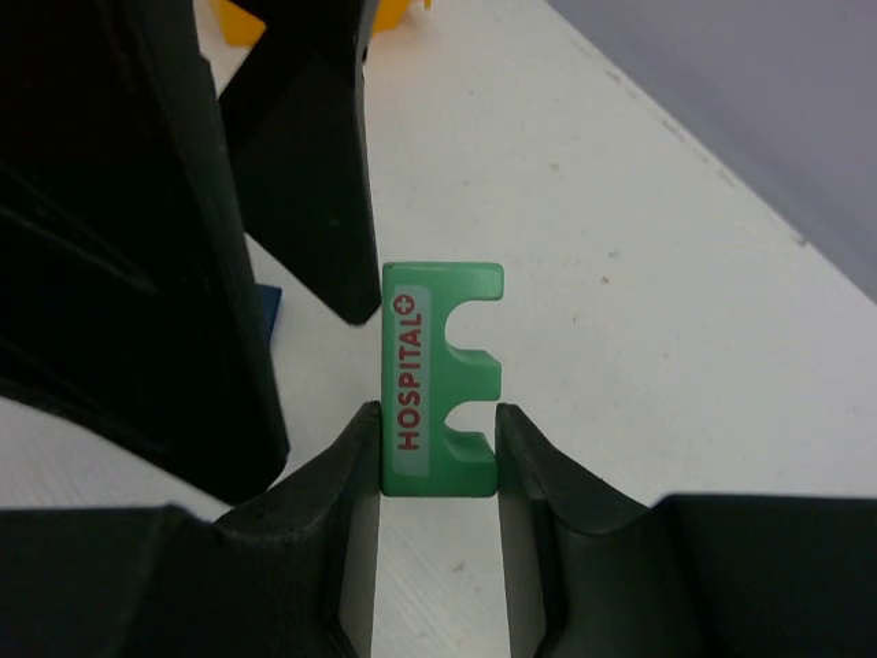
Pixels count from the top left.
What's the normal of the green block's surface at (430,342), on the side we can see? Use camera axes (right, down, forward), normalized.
(0.07, 0.03, -1.00)

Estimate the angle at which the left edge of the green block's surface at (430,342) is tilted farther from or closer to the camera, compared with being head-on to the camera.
closer to the camera by 3°

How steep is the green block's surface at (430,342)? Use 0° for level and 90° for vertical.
30°

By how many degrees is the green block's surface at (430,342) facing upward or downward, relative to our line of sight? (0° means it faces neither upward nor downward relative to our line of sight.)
downward by 3°

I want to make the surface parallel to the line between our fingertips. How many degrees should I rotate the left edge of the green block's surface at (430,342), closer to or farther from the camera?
turn it farther from the camera by 5°

